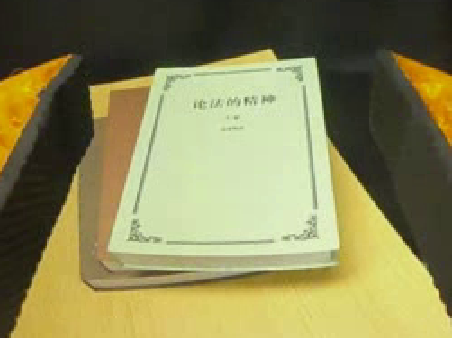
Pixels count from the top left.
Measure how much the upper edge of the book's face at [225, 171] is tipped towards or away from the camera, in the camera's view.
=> Away from the camera by 34°.
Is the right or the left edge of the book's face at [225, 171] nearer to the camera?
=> The right edge.
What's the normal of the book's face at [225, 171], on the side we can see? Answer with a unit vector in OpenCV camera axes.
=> [-0.16, -0.56, -0.81]
